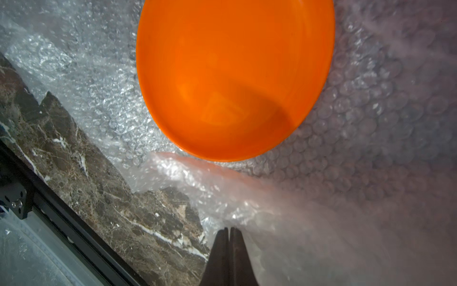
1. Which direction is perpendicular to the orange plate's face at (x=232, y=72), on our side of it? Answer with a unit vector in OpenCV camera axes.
x=-0.19, y=0.20, z=-0.96
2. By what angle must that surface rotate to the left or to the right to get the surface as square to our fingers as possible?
Turn it right by 11°
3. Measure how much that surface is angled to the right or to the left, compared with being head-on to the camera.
Left by 10°
